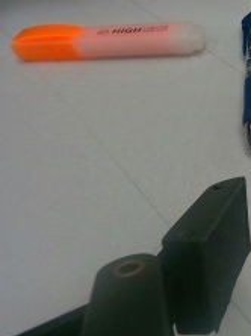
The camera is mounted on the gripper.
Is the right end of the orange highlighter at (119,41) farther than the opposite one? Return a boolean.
false

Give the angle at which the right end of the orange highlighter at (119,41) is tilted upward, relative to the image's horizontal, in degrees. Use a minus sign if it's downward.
2

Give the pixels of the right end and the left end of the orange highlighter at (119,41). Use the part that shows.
(205,37) and (10,45)

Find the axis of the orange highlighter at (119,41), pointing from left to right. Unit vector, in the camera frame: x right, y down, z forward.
(0.89, -0.07, -0.46)

